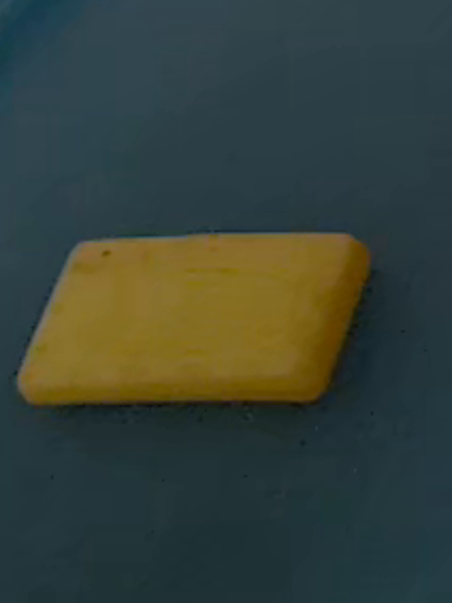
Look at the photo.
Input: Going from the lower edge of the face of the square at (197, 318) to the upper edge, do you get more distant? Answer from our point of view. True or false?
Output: True
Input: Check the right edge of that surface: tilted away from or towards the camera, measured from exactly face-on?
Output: Towards the camera
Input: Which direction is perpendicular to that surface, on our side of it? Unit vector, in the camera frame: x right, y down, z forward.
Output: (-0.47, -0.50, -0.73)
